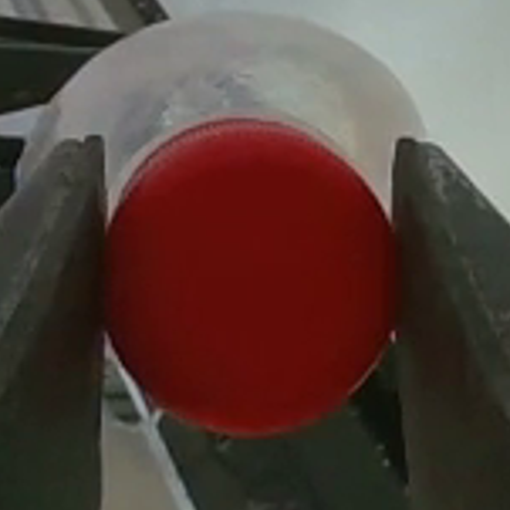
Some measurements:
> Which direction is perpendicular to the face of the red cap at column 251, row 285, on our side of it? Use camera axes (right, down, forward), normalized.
x=0.04, y=0.16, z=-0.99
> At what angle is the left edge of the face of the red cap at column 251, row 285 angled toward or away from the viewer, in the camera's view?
toward the viewer by 2 degrees
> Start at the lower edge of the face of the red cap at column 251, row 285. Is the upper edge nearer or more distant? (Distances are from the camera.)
nearer
